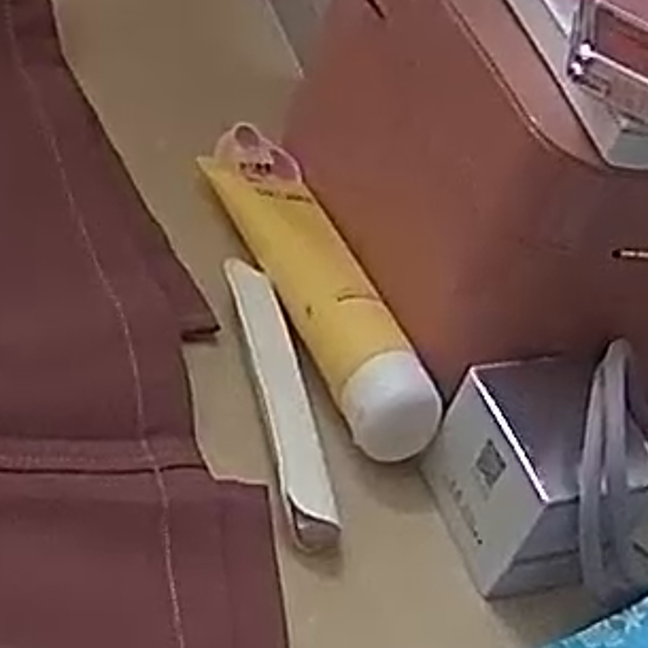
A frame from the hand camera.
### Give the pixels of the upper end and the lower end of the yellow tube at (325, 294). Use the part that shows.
(226, 133) and (417, 458)

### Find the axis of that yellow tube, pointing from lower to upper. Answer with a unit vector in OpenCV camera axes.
[-0.37, -0.61, 0.70]

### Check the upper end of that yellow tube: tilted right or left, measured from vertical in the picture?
left

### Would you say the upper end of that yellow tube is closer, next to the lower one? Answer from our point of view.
no

